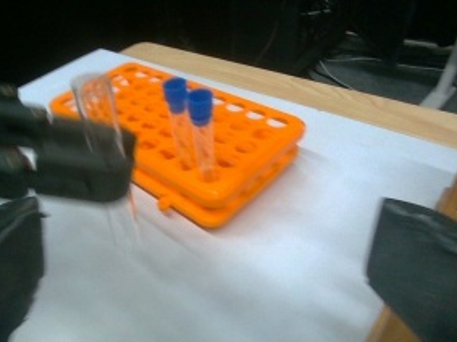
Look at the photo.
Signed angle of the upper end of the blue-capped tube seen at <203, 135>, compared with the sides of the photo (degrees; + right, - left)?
-5

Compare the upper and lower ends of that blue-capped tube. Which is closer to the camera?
upper

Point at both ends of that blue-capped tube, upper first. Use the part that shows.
<199, 89> and <207, 180>

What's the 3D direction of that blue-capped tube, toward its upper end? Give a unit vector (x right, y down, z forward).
[-0.02, -0.69, -0.72]

